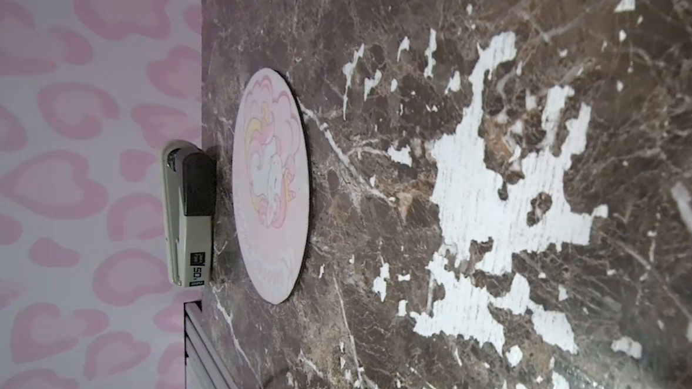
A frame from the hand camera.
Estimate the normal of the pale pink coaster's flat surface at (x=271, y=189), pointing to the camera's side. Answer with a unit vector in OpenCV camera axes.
[-0.91, -0.02, -0.41]
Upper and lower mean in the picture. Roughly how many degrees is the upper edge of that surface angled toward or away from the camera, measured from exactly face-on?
3° away from the camera
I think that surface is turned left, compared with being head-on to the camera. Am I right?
yes
